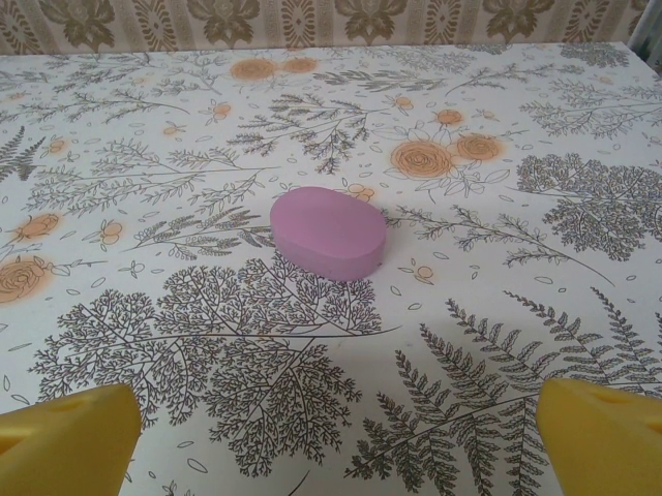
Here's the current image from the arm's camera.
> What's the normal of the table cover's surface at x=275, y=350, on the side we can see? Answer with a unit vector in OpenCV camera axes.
[-0.02, -0.65, -0.76]
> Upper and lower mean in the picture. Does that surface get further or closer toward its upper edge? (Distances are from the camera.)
further
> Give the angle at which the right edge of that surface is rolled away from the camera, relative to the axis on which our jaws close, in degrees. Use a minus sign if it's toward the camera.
0
